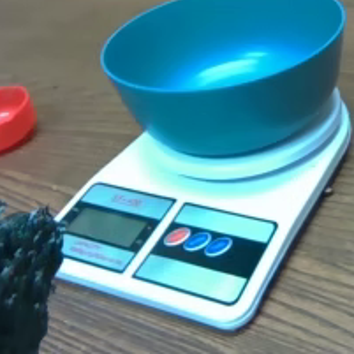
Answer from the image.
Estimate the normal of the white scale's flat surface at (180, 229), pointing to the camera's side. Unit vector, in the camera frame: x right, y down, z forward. (-0.29, -0.70, -0.65)
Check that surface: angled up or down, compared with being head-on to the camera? up
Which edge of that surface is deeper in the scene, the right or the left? left
